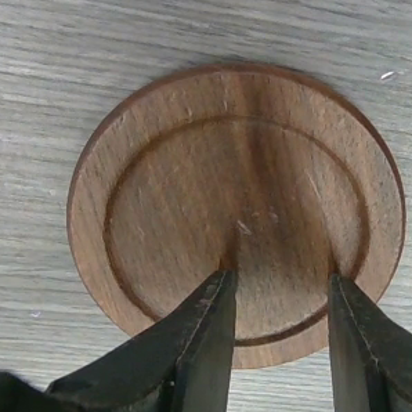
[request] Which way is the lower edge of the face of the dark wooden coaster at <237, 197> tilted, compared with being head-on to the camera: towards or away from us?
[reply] away
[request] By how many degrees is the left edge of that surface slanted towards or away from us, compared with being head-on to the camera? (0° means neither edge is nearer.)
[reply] away by 2°
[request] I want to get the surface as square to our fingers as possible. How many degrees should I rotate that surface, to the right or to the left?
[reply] turn it left by 3°
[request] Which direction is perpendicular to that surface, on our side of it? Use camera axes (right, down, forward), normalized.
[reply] [-0.08, 0.42, -0.90]
